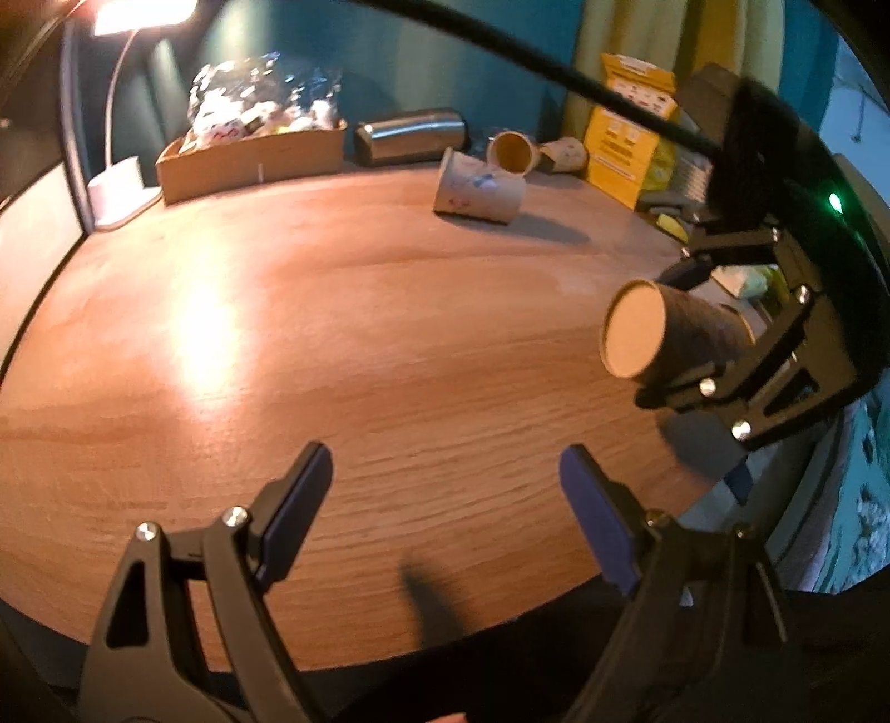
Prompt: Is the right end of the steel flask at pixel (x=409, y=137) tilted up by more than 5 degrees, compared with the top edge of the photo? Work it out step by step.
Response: Ends: right (x=467, y=126); left (x=353, y=153)
Result: yes

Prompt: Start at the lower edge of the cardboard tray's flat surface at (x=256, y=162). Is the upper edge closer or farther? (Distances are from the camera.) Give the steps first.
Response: Normal (right, down, forward): x=0.38, y=0.78, z=-0.49
Result: closer

